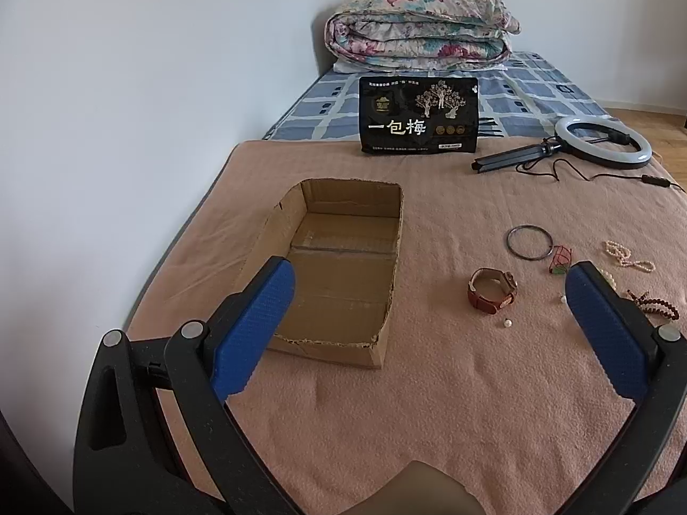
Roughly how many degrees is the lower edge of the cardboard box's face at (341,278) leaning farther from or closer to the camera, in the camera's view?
40 degrees closer
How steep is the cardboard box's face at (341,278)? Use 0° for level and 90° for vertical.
1 degree
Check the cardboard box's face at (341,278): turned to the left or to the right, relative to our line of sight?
Left
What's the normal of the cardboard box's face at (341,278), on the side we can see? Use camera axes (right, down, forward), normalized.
(-0.15, -0.68, -0.72)
